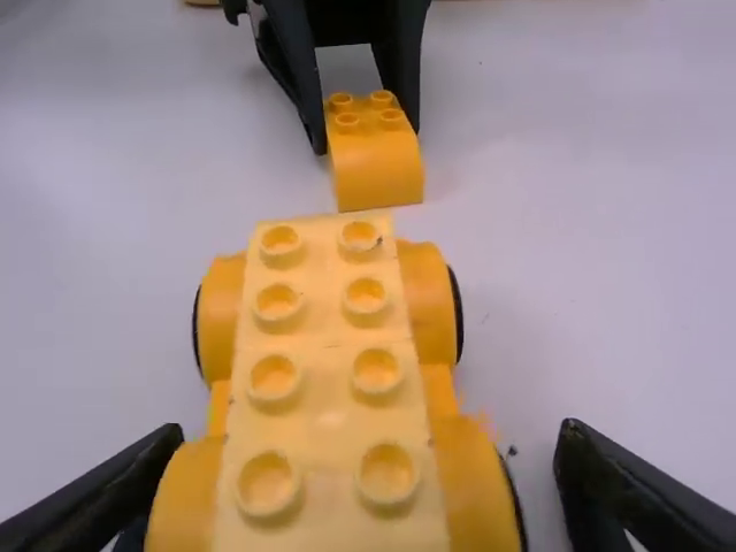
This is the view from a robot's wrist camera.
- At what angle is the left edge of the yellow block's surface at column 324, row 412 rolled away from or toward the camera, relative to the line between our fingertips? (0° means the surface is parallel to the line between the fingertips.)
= 0°
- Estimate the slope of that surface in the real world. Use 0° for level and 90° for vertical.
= 1°
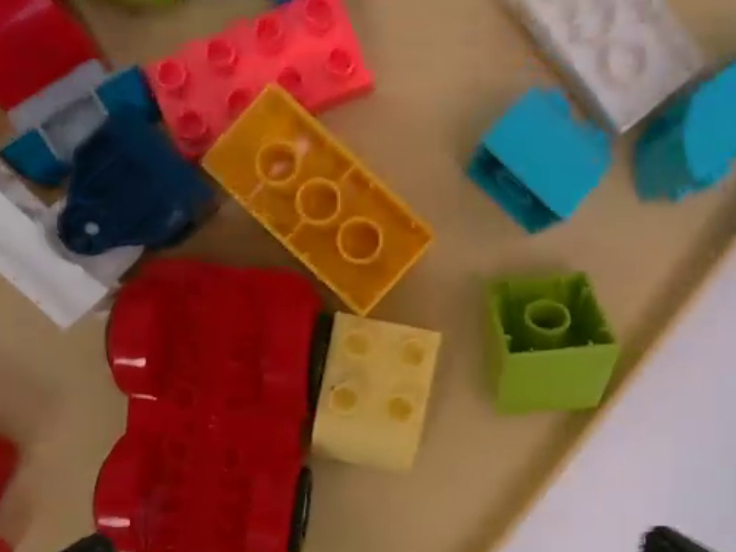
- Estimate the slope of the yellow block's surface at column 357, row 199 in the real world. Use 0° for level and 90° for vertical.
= 1°
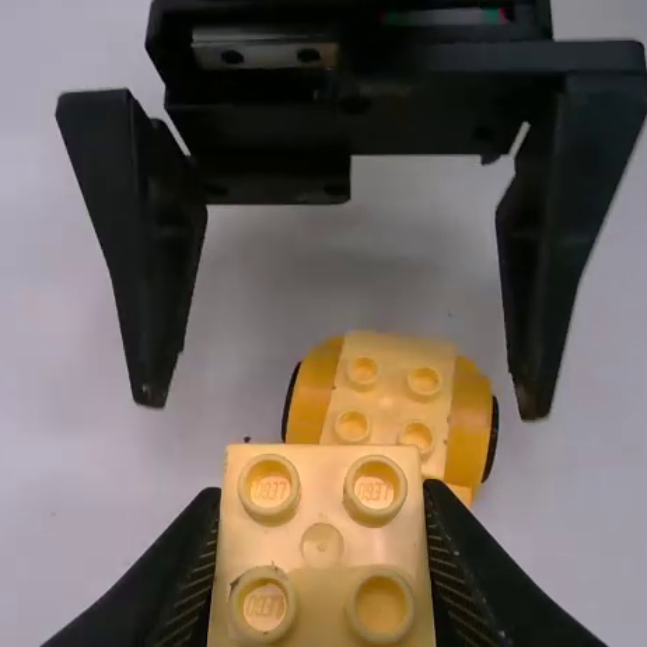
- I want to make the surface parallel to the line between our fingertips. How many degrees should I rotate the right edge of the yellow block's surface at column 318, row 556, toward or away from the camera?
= Turn it 1° away from the camera
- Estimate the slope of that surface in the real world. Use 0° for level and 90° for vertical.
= 2°
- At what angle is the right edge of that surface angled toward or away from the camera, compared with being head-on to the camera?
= 2° toward
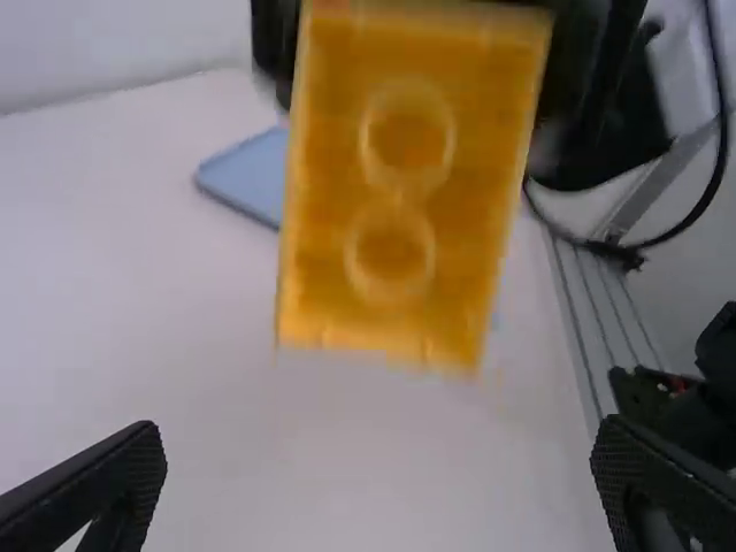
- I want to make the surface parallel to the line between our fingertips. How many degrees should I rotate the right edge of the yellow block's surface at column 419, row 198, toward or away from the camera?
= Turn it 2° away from the camera
